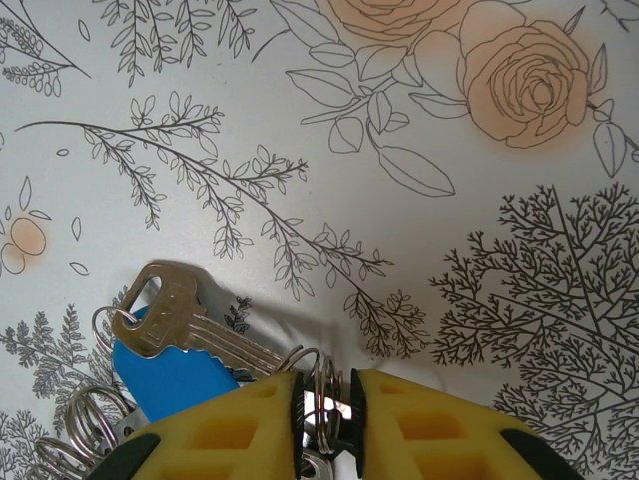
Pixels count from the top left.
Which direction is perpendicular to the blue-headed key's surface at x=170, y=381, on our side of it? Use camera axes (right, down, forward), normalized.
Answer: x=-0.18, y=-0.20, z=-0.96
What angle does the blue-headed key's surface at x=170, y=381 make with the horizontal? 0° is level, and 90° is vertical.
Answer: 21 degrees
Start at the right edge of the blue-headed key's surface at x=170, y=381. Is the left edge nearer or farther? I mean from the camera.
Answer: Farther
